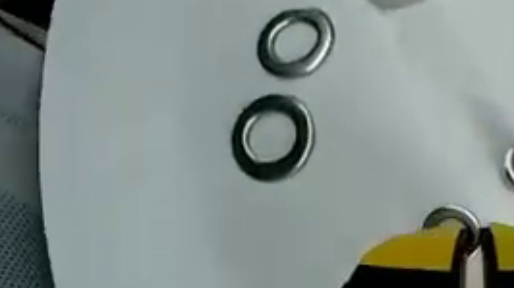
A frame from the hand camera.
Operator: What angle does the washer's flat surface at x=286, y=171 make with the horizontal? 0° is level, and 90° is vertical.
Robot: 0°.
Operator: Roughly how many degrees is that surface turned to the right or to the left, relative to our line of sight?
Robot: 22° to the left.
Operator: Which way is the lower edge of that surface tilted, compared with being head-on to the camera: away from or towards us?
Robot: Towards us.
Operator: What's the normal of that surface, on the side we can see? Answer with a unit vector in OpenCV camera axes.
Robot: x=-0.42, y=-0.34, z=-0.84
